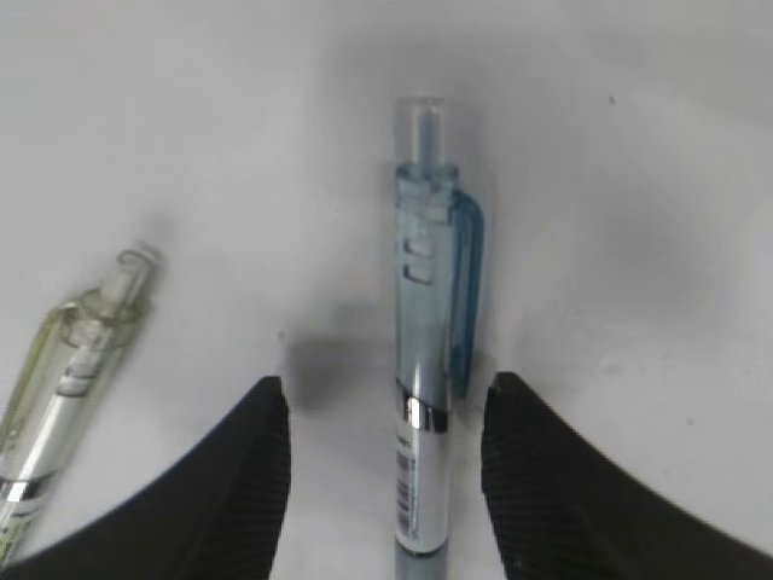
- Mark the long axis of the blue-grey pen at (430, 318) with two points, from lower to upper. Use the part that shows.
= (423, 555) and (438, 98)
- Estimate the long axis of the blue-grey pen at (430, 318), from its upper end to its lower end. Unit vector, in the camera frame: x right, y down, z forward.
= (0.00, 0.92, 0.39)
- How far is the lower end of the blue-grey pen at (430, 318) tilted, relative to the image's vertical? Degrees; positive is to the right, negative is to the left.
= -2
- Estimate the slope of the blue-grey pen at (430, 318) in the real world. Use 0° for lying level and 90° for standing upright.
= 3 degrees
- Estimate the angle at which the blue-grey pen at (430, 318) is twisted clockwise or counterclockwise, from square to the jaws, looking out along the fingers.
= 0 degrees
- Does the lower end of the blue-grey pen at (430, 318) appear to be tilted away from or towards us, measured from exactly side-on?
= away
